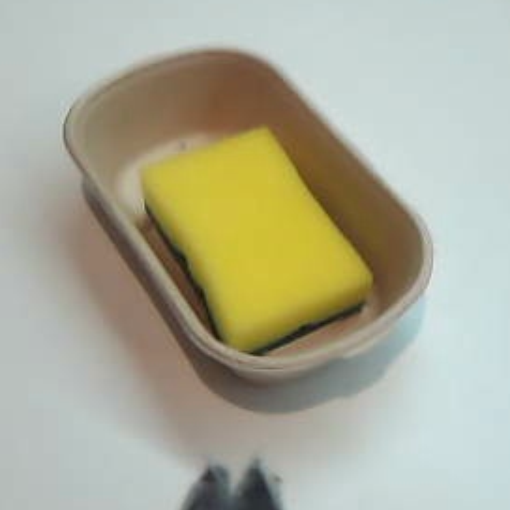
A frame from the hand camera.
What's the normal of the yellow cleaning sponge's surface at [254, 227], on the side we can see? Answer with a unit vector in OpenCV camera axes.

x=0.00, y=-0.61, z=-0.79

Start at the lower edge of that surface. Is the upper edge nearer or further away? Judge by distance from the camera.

further away

